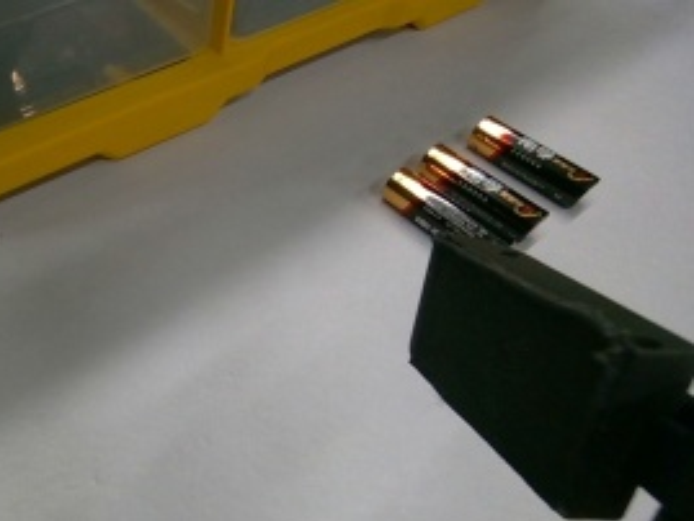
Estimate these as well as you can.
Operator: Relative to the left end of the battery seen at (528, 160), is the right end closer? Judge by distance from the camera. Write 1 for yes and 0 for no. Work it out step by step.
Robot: Ends: right (585, 193); left (475, 129)
Axis, left to right (right, down, forward): x=0.72, y=0.62, z=-0.30
Result: 1
